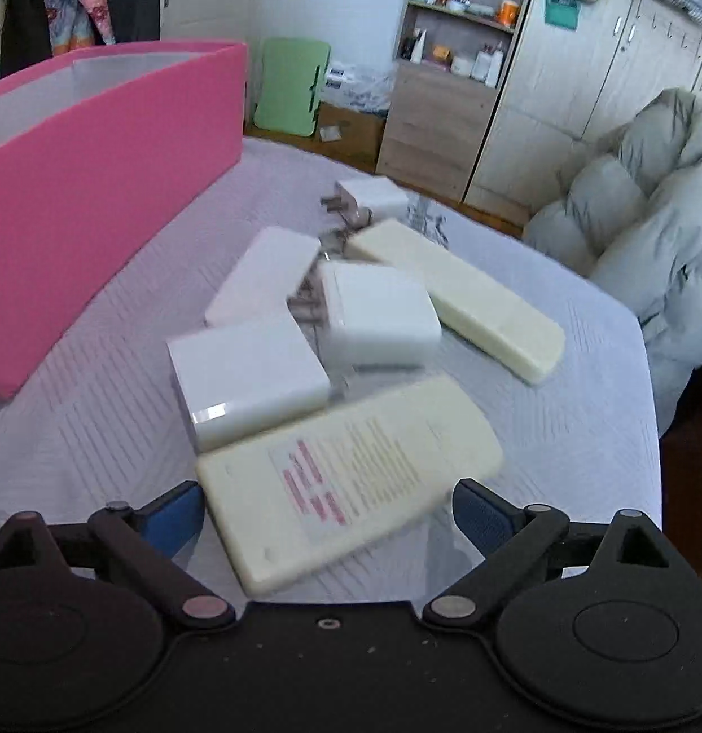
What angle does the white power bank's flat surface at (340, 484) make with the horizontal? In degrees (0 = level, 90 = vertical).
3°
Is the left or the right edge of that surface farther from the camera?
Right
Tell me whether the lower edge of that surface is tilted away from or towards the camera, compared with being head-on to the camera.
Towards
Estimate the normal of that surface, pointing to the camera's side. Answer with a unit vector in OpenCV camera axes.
(0.21, -0.59, -0.78)
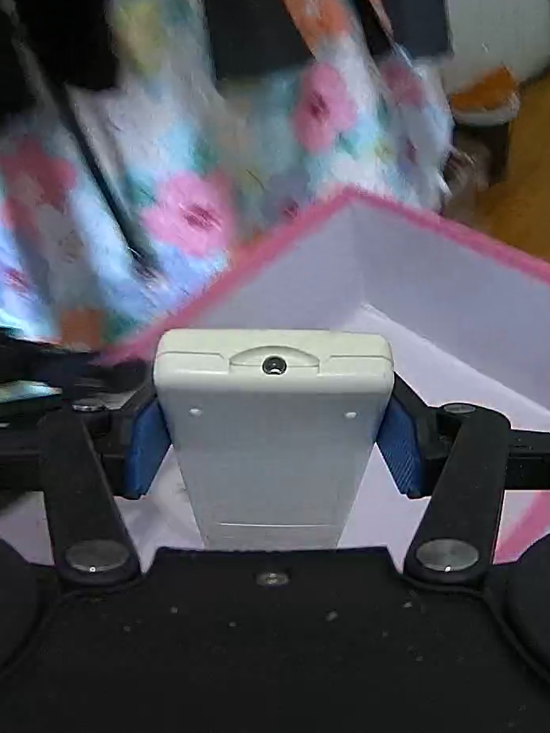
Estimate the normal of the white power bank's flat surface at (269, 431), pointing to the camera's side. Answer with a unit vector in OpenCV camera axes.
(-0.01, 0.75, -0.66)
